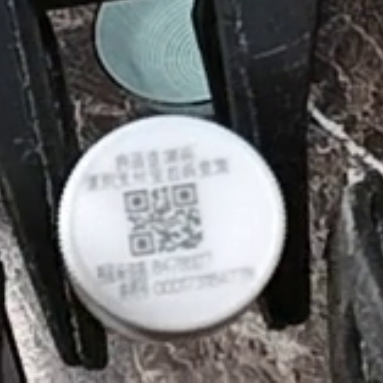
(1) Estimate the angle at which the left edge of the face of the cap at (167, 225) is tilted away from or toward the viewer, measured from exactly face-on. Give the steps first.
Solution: Normal (right, down, forward): [0.02, -0.10, -1.00]
Result: 0°
